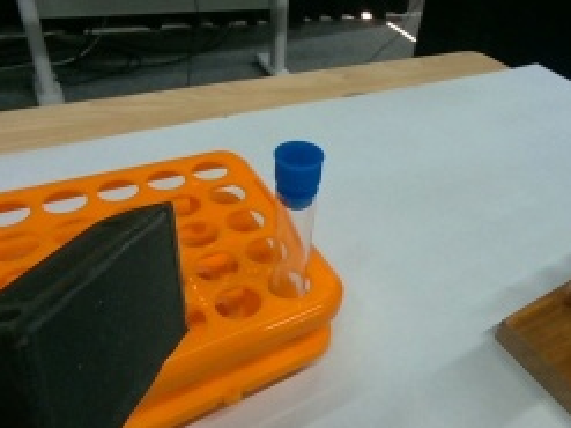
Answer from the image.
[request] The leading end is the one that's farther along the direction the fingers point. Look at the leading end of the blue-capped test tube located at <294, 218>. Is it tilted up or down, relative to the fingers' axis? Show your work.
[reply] Ends: lower <290, 295>; upper <298, 141>
Axis, upper to lower (right, down, forward): (-0.02, 0.71, 0.70)
Fingers: (0.17, -0.32, 0.93)
Result: down
